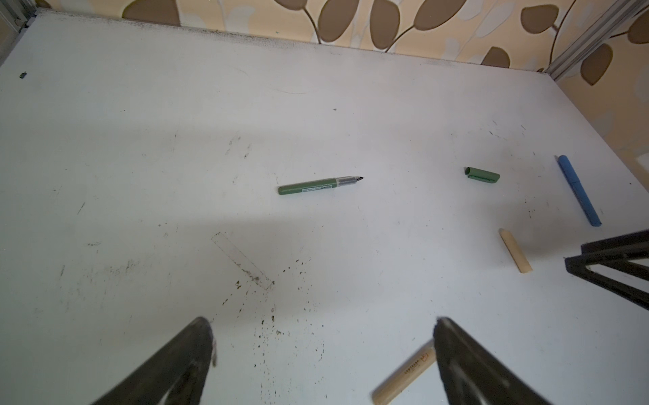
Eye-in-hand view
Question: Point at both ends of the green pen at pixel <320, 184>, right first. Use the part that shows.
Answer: <363, 178> and <278, 191>

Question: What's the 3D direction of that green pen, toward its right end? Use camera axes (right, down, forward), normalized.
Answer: x=0.94, y=-0.16, z=0.29

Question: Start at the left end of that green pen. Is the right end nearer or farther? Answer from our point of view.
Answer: farther

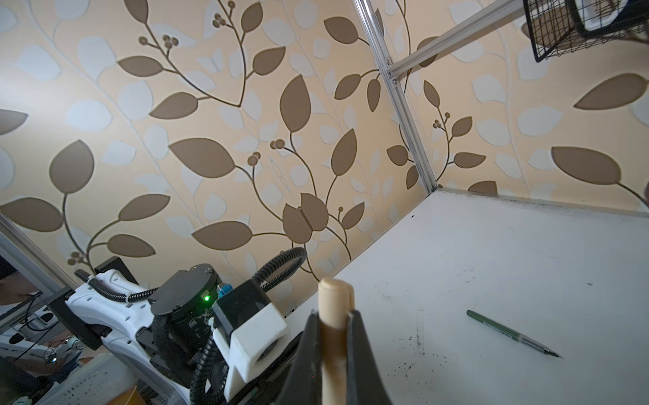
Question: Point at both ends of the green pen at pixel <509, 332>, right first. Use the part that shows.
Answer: <562, 357> and <466, 311>

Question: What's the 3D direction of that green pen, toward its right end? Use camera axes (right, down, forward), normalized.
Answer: x=0.47, y=0.07, z=-0.88

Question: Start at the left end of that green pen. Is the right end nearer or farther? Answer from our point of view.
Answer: nearer

